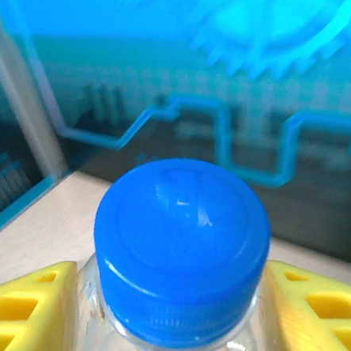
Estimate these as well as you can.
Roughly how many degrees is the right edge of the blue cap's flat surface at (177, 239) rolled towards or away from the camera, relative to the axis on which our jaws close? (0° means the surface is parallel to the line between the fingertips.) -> 1° towards
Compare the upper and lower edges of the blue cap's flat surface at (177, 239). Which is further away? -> upper
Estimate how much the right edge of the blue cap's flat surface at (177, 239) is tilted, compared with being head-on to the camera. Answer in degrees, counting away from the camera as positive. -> 0
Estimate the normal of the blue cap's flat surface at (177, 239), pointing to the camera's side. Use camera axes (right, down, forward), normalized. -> [-0.01, -0.71, -0.70]
